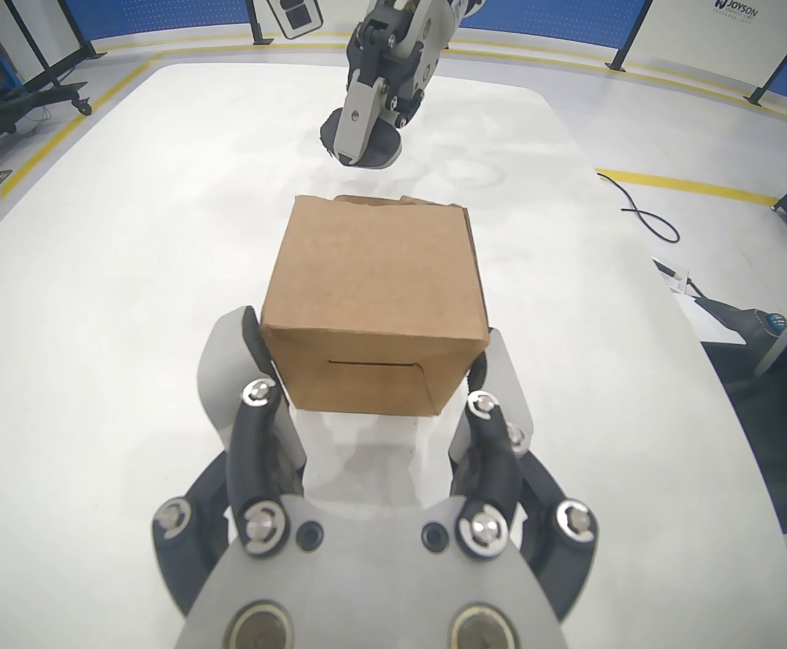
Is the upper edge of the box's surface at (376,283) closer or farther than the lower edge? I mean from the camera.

Farther

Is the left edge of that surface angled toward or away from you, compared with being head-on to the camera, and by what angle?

Toward me by 5 degrees

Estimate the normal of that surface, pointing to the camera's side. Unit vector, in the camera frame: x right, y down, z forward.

[0.11, -0.58, -0.80]

